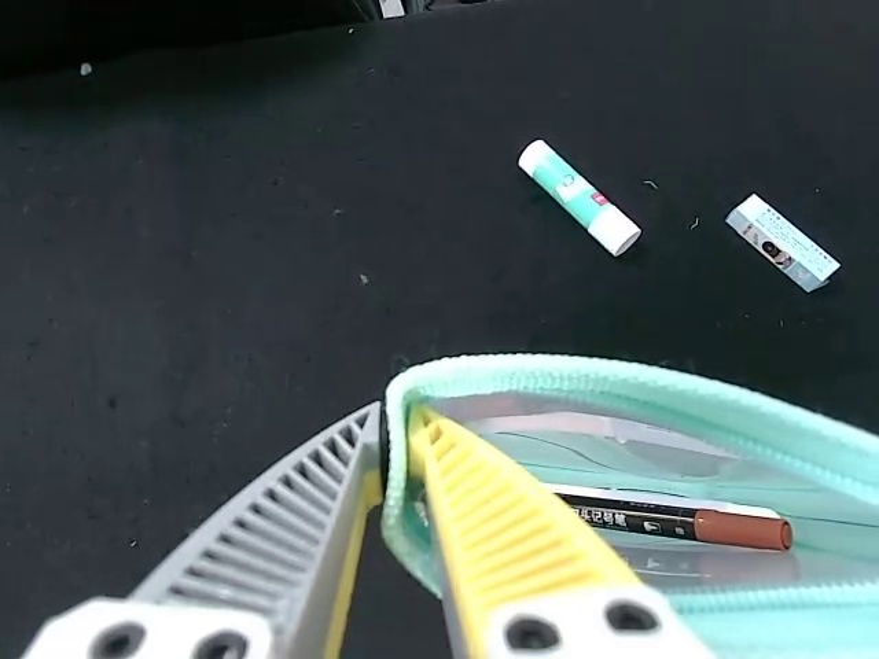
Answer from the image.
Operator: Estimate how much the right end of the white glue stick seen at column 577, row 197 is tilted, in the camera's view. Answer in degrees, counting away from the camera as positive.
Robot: -13
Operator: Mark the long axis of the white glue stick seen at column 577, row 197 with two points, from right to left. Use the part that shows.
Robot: column 629, row 246 and column 525, row 148
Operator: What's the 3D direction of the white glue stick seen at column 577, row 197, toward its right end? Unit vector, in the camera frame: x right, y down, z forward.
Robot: (0.66, 0.72, -0.22)
